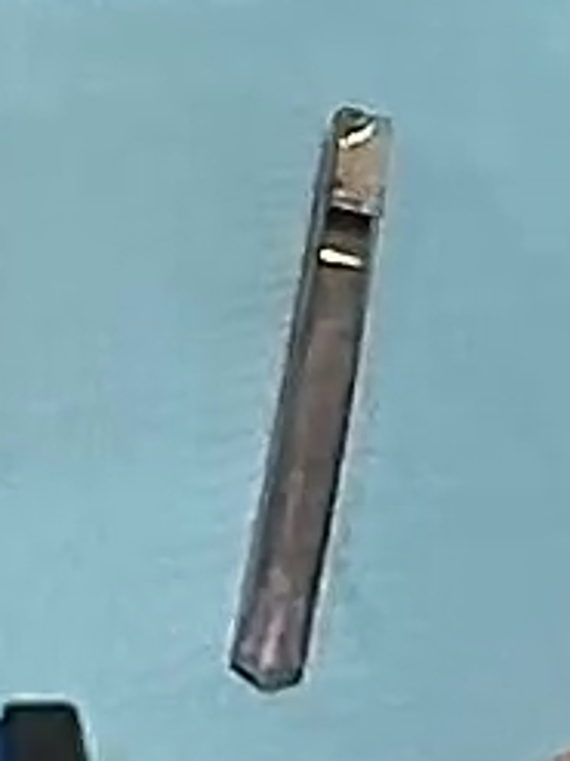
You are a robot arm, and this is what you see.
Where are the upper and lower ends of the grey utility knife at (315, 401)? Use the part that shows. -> (362, 109) and (260, 692)
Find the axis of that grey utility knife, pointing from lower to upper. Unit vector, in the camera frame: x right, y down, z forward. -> (0.13, -0.69, 0.71)
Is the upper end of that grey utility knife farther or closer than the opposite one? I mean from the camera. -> Farther.
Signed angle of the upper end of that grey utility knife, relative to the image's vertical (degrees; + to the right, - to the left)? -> 10
